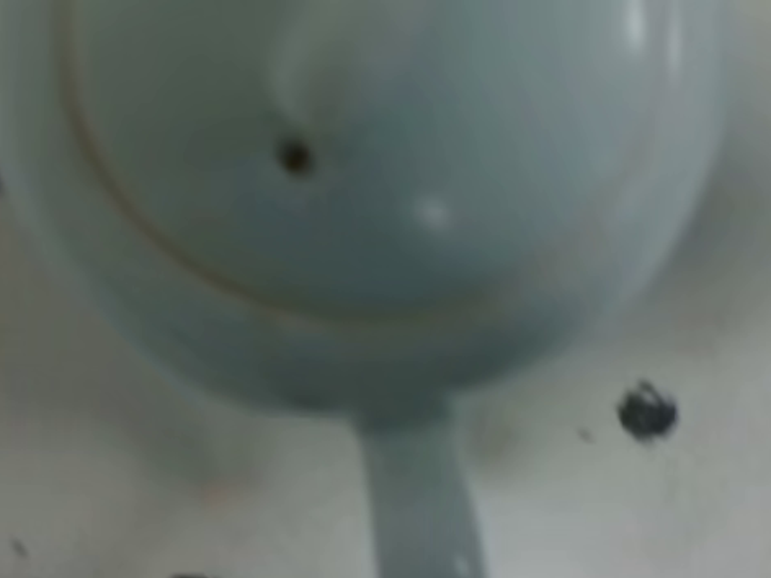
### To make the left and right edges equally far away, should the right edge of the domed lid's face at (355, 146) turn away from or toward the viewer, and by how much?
turn it 1 deg toward the viewer

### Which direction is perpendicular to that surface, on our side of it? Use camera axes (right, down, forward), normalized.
x=0.05, y=0.07, z=-1.00

